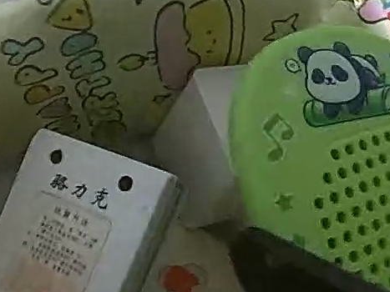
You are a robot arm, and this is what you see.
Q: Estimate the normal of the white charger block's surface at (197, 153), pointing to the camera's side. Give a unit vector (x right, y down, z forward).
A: x=-0.87, y=0.16, z=-0.46
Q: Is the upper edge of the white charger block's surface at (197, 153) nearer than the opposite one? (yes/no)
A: yes
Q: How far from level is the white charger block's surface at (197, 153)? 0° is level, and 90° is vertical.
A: 85 degrees
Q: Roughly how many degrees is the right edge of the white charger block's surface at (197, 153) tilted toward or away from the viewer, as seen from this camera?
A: toward by 62 degrees
